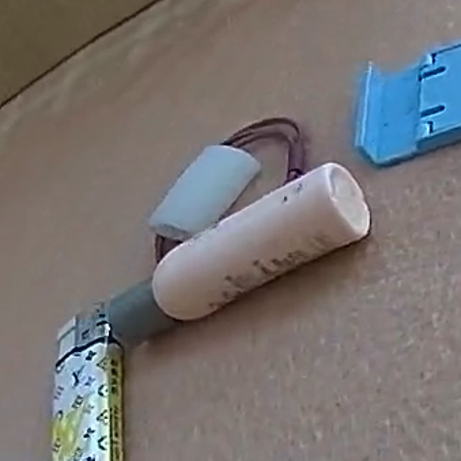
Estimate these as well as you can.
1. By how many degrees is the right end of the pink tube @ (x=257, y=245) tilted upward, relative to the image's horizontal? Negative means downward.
29
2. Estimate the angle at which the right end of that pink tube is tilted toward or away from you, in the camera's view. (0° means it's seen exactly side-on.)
toward by 29 degrees
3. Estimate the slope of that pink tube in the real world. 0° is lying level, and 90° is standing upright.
2 degrees
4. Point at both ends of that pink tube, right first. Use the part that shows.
(x=362, y=192) and (x=156, y=304)
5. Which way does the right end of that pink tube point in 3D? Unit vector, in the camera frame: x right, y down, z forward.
x=0.76, y=-0.43, z=-0.49
